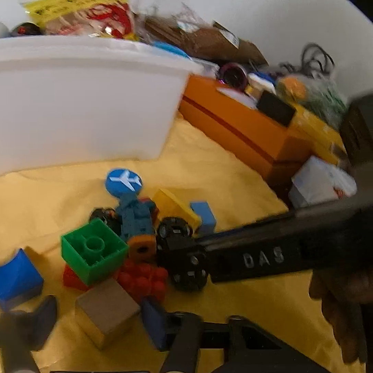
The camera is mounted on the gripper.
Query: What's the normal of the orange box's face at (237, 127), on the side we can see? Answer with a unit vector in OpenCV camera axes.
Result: x=-0.73, y=0.09, z=-0.67
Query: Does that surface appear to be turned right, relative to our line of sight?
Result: No.
